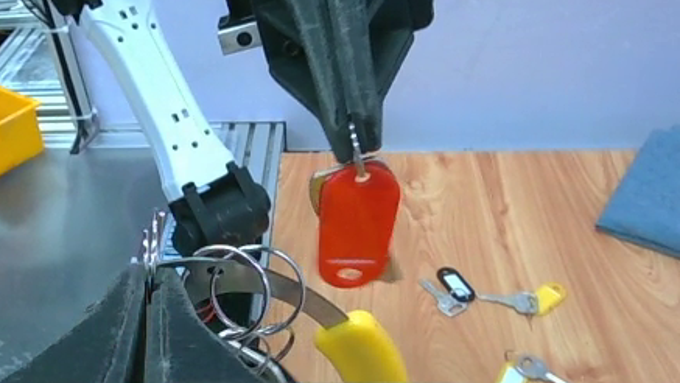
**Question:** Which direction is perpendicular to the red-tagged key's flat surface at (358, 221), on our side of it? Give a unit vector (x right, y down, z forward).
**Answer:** x=0.06, y=0.47, z=-0.88

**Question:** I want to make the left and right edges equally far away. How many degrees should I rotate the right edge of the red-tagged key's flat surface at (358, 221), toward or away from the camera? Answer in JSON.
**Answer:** {"turn": "toward", "degrees": 5}

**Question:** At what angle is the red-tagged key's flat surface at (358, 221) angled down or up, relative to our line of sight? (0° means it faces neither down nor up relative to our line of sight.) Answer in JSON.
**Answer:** {"direction": "down", "degrees": 31}

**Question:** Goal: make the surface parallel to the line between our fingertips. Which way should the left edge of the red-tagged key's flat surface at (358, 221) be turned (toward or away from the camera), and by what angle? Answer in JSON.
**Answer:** {"turn": "toward", "degrees": 10}

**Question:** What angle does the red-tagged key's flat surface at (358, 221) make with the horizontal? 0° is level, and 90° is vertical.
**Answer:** 77 degrees

